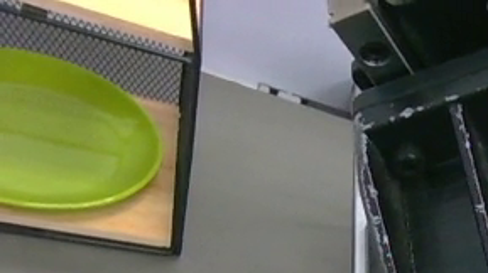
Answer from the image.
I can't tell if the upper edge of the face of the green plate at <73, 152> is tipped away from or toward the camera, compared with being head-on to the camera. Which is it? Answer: Away from the camera
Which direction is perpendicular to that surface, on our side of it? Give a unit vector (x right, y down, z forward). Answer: x=0.19, y=-0.73, z=-0.66
